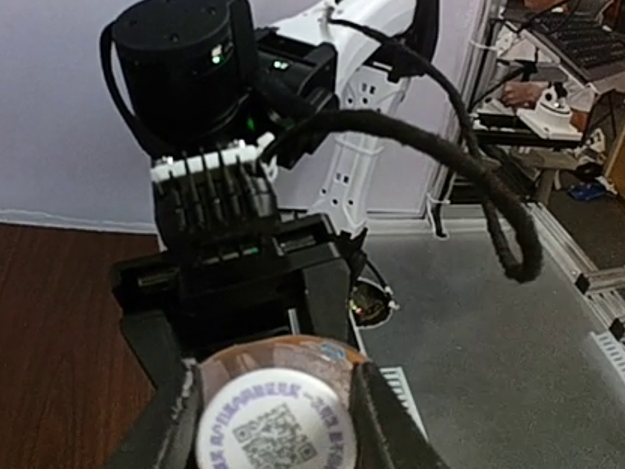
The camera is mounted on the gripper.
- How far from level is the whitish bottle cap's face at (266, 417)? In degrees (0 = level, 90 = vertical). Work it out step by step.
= Normal (right, down, forward): (0.03, -0.37, -0.93)
Up: (0.16, -0.78, -0.60)
Result: 31°.
